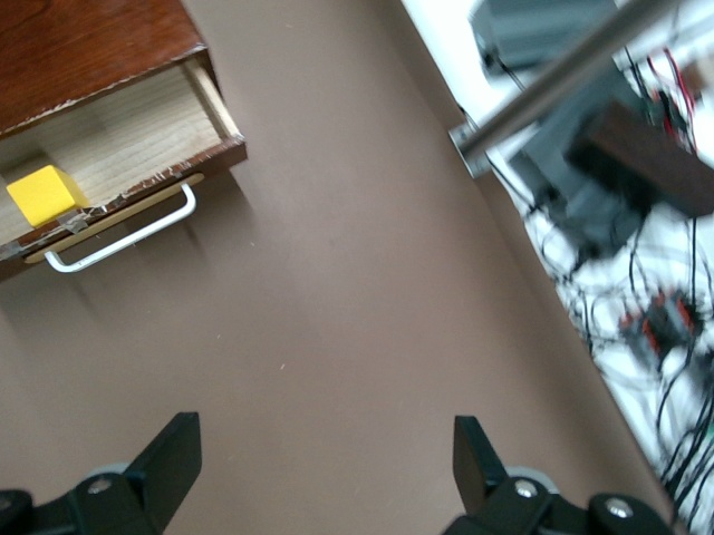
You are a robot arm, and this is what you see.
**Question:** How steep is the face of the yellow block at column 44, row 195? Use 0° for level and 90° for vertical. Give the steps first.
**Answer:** Normal (right, down, forward): [0.11, -0.05, -0.99]
Up: [0.16, -0.09, -0.98]
Result: 4°

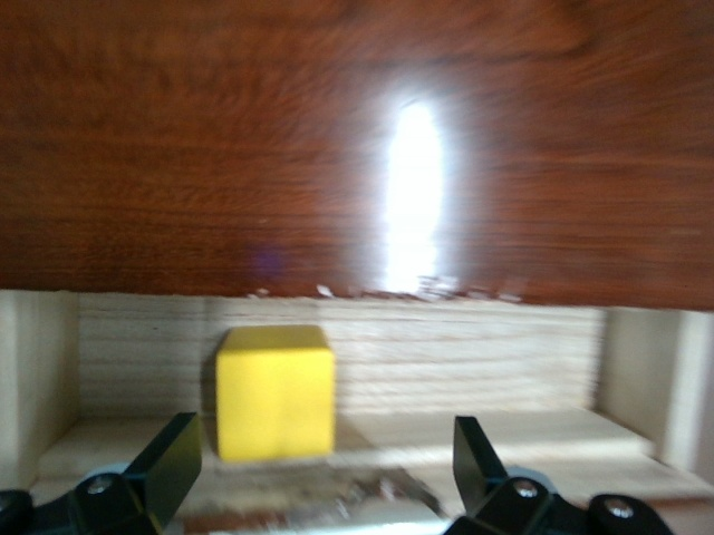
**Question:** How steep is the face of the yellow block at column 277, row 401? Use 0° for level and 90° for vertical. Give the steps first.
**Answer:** Normal (right, down, forward): [0.16, 0.08, -0.98]
Up: [0.15, 0.07, -0.99]
Result: 1°

